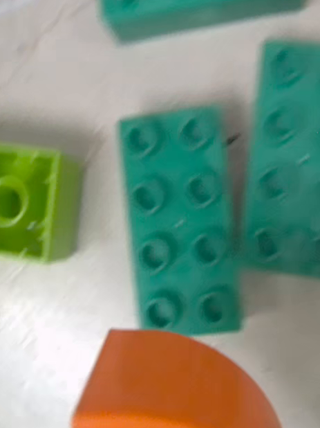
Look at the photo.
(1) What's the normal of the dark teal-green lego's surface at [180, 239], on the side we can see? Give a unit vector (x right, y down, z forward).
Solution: (-0.19, -0.04, -0.98)
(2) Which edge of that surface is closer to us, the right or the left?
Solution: Right.
